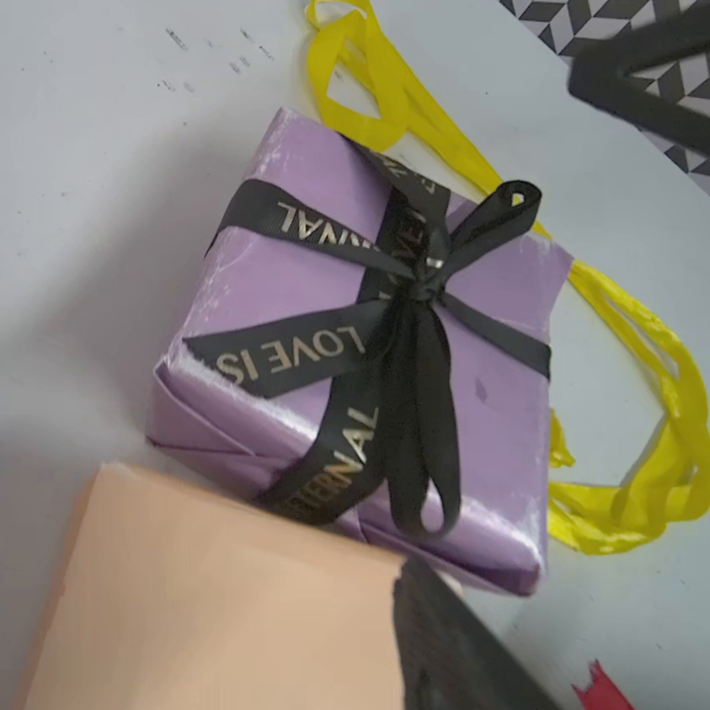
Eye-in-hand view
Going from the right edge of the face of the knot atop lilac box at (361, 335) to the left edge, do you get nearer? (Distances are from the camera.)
yes
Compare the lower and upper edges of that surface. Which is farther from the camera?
upper
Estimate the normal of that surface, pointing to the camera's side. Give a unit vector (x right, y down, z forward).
[0.48, -0.36, -0.80]
